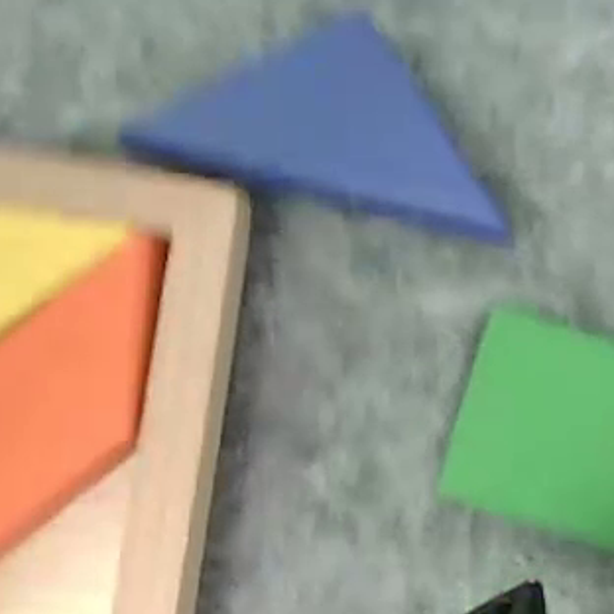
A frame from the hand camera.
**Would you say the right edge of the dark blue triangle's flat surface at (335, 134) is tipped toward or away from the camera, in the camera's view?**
toward

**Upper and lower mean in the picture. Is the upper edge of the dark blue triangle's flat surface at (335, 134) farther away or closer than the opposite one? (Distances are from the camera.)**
farther away

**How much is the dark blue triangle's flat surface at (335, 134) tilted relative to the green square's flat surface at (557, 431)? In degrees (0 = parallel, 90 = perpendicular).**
2°

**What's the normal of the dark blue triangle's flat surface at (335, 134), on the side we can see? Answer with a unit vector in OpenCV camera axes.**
(-0.21, -0.24, -0.95)

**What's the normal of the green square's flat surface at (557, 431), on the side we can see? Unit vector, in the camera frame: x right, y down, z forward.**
(-0.18, -0.26, -0.95)

